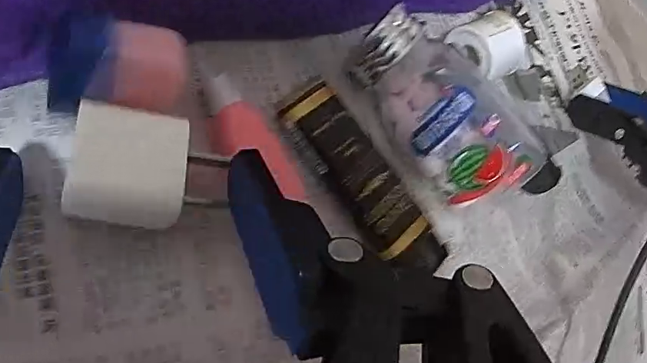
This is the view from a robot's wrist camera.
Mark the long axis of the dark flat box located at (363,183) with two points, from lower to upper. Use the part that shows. (427,275) and (294,92)
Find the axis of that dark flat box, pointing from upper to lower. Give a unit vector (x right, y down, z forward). (0.60, 0.80, 0.06)
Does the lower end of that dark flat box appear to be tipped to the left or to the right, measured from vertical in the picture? Right
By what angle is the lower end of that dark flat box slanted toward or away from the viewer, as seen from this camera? Away by 7 degrees
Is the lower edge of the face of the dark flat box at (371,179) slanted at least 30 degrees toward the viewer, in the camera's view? No
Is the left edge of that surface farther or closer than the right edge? Closer
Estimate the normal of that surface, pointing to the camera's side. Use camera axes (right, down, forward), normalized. (0.43, -0.26, -0.87)
